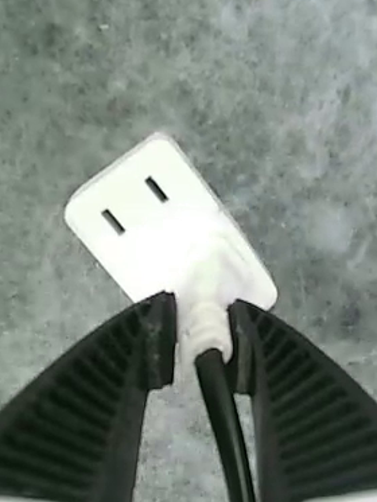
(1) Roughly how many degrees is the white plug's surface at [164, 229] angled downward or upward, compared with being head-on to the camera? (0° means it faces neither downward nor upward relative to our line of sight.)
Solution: 19° down
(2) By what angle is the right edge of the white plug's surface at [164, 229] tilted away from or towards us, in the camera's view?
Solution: 5° towards
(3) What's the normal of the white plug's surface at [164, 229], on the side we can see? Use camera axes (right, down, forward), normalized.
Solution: [-0.05, 0.36, -0.93]
